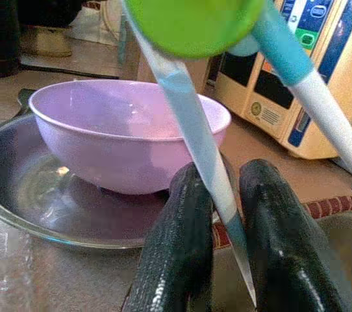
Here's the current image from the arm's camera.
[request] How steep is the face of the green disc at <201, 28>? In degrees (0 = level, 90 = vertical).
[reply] 90 degrees
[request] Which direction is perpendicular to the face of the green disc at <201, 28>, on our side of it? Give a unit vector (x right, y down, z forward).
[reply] [-0.03, 0.48, -0.87]
